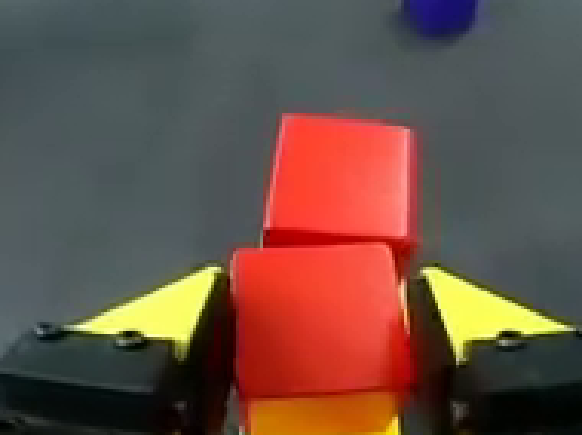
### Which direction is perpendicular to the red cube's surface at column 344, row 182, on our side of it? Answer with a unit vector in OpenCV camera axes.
x=0.02, y=-0.56, z=-0.83

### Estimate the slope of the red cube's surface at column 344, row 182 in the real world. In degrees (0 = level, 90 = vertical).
1 deg

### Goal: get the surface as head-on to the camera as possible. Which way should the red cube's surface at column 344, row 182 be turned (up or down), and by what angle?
turn it 37 deg down

